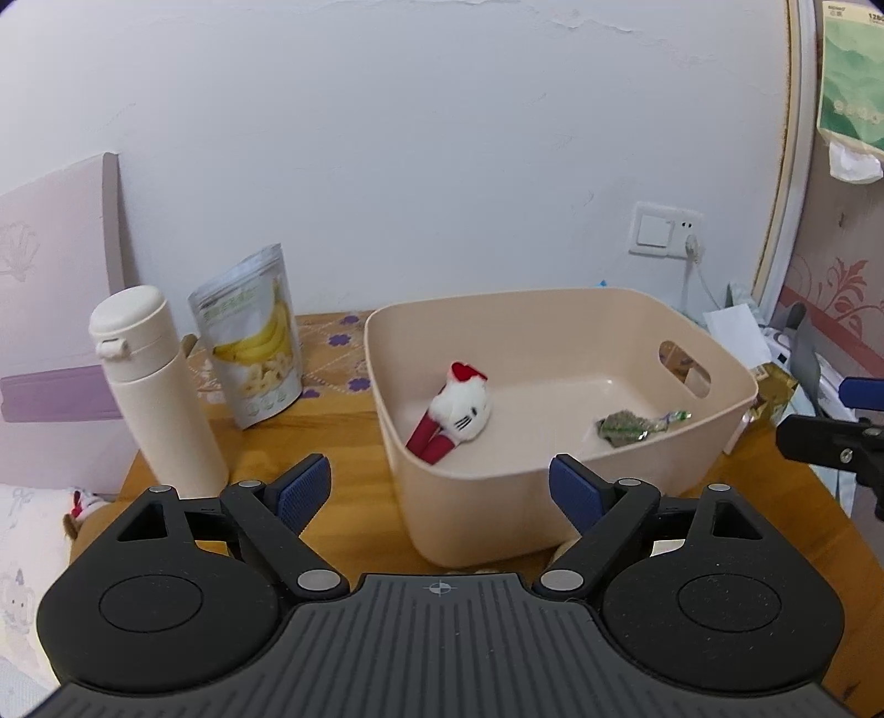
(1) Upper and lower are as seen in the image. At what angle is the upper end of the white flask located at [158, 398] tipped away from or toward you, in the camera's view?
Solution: 34 degrees toward.
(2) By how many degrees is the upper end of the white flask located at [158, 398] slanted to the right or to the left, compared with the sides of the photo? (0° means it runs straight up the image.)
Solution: 22 degrees left.
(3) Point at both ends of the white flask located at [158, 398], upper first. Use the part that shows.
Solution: [121, 291] and [207, 500]
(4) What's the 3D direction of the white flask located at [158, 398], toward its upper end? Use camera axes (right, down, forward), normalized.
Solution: [0.04, -0.83, -0.55]
